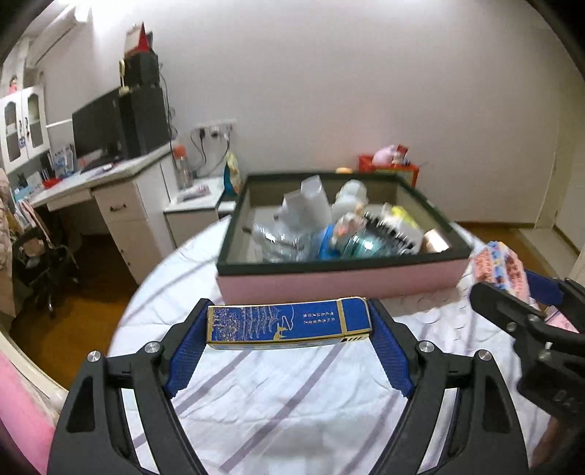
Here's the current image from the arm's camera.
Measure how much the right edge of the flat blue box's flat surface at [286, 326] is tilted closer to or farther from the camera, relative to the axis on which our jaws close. 1 degree closer.
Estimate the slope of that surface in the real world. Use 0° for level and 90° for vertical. 17 degrees.
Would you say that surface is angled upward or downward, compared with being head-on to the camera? Up.
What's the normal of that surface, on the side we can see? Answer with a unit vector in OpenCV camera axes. x=0.01, y=-0.62, z=-0.79
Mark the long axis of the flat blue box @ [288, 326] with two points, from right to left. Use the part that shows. [372, 315] and [203, 328]
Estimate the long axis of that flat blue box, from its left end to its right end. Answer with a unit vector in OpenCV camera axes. x=1.00, y=-0.07, z=0.06
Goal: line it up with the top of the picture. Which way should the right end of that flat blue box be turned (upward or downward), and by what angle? Turn it 4 degrees down.
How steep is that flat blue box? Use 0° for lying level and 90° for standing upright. 1 degree.
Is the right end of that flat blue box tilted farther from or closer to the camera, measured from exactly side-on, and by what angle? 1 degree farther.
